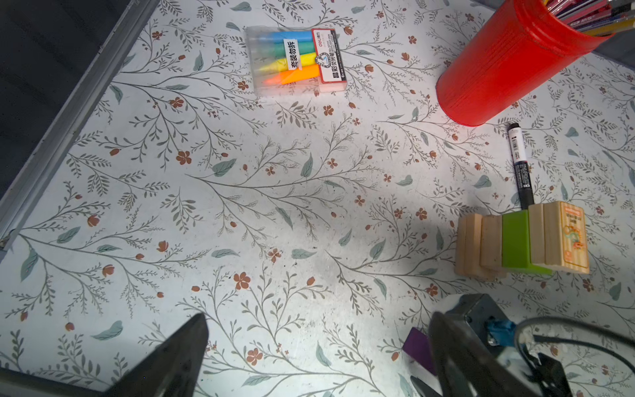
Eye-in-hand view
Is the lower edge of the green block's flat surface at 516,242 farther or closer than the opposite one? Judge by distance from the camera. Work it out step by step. Normal (right, down, forward): [-0.95, -0.27, -0.12]
Result: Closer
